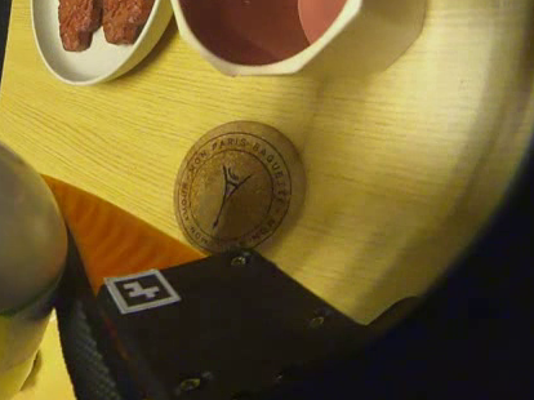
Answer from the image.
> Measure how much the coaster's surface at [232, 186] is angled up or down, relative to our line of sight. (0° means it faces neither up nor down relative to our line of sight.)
12° down.
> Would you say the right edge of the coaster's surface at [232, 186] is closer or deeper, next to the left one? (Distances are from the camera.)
Closer.
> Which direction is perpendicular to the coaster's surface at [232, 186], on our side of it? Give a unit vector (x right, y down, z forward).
x=-0.51, y=0.20, z=-0.84
